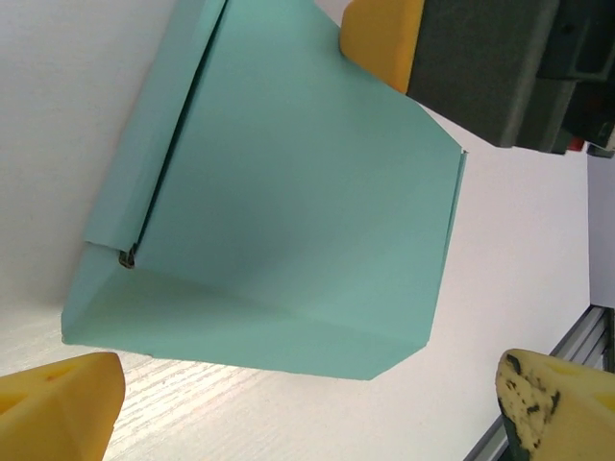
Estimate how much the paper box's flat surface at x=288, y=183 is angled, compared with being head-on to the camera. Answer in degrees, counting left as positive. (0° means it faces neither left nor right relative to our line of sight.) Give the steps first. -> Normal (right, down, forward): [0.60, 0.04, -0.80]
Result: -34
